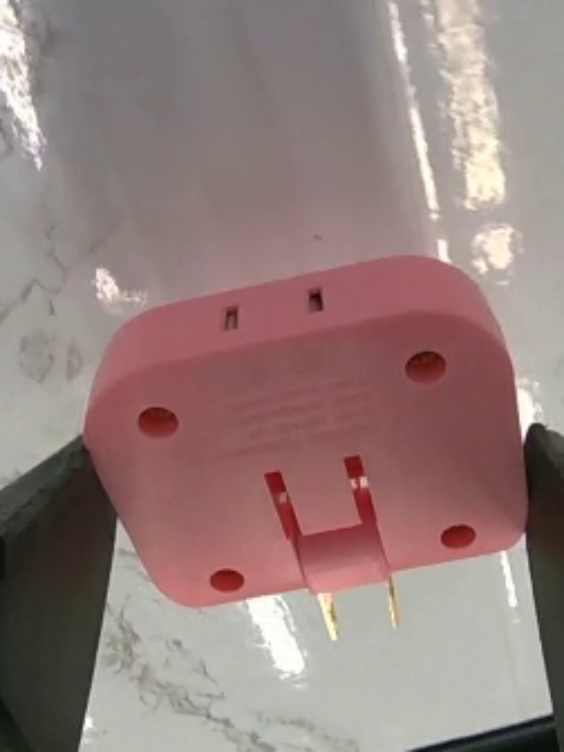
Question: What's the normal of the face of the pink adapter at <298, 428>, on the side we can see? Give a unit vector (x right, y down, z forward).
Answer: [0.00, 0.56, -0.83]

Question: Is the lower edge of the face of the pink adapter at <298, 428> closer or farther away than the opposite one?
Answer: farther away

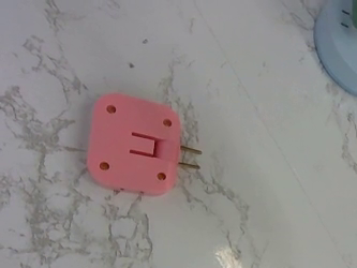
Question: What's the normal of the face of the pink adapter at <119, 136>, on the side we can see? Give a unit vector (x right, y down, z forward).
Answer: [0.20, -0.29, -0.93]

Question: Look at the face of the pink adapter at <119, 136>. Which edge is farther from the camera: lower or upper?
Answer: upper

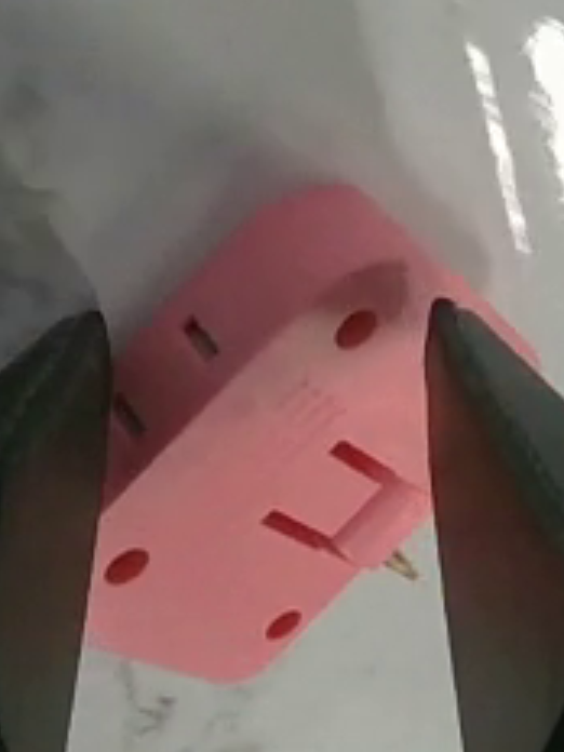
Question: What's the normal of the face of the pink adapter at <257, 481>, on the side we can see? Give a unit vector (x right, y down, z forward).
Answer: [0.50, 0.61, -0.61]

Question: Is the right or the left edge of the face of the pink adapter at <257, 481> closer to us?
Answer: left

